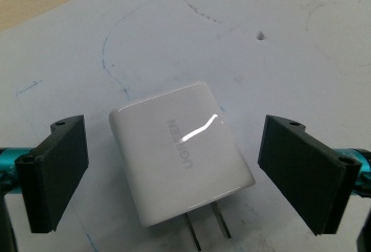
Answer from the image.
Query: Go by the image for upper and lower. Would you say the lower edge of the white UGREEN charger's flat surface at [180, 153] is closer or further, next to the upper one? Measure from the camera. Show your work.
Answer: Normal (right, down, forward): x=0.15, y=-0.32, z=-0.94
Result: closer
